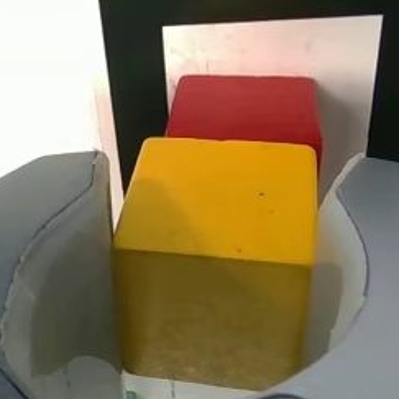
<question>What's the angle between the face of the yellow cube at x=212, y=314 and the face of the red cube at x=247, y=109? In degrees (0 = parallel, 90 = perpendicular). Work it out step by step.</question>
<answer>Normal (right, down, forward): (-0.13, 0.43, -0.90)
Other normal: (0.01, -0.85, -0.52)
Result: 84 degrees</answer>
